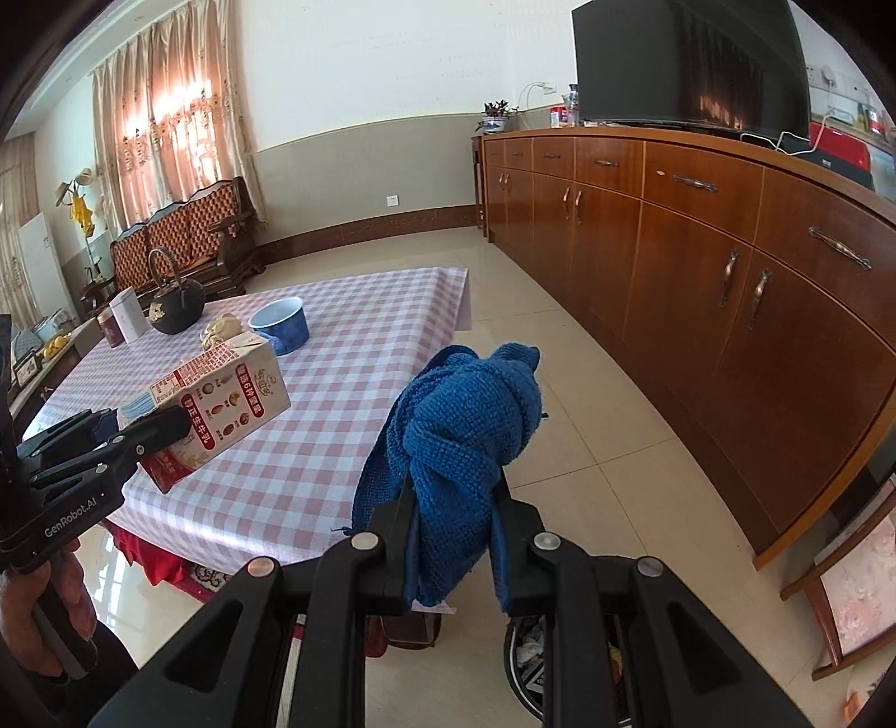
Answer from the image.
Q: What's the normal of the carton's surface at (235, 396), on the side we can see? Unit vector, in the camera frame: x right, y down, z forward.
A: (0.76, 0.24, -0.60)
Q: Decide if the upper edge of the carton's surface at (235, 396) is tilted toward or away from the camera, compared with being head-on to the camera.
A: Toward.
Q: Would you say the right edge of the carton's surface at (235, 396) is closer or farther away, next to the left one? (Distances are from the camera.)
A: Farther away.
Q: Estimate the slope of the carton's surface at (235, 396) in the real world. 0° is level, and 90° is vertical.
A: 84 degrees.
